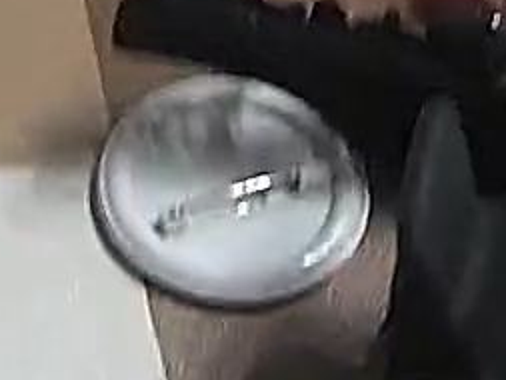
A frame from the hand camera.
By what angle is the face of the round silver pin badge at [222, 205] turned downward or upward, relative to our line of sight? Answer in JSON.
{"direction": "up", "degrees": 37}
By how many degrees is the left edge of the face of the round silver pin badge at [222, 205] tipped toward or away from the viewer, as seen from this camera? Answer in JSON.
{"direction": "toward", "degrees": 7}
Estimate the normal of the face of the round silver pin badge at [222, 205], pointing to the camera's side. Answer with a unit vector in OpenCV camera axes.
(0.11, -0.60, -0.79)
